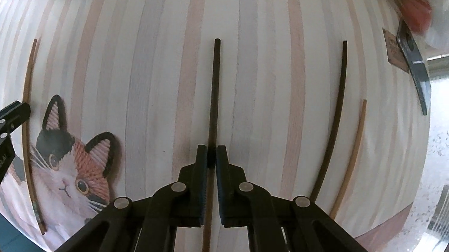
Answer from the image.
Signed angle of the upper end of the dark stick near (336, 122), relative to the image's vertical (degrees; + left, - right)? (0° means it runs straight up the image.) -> -12
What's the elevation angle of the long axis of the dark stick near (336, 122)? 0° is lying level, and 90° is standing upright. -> 0°
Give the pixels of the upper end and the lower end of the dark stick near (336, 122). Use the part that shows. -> (344, 40) and (311, 201)
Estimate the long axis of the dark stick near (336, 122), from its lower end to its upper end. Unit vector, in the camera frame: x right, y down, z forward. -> x=0.26, y=-0.96, z=-0.06
